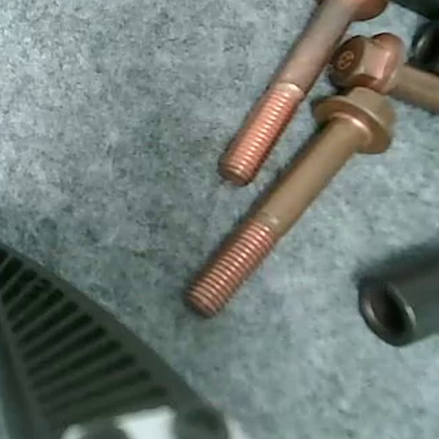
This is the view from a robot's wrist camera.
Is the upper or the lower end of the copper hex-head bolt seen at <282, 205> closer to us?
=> The lower end.
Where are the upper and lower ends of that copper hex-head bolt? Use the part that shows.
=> <378, 93> and <193, 309>
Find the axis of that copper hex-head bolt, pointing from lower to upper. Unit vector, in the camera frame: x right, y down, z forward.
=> [0.61, -0.72, 0.33]
